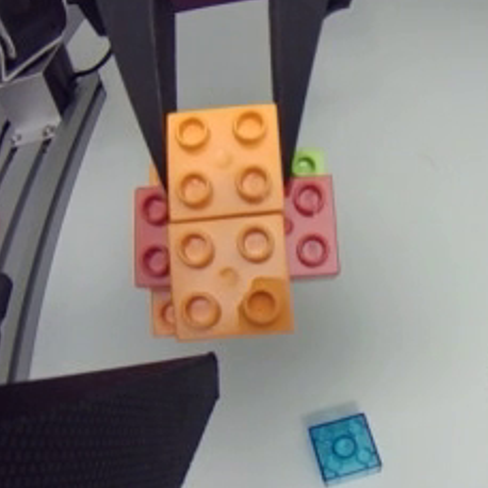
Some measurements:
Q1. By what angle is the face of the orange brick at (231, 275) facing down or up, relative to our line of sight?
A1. up by 3 deg

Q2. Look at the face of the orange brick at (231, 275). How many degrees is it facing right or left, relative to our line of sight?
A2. left by 7 deg

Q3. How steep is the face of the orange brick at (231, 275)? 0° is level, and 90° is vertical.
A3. 32 deg

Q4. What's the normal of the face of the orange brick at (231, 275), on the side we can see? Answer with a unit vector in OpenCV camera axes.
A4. (-0.09, -0.12, -0.99)

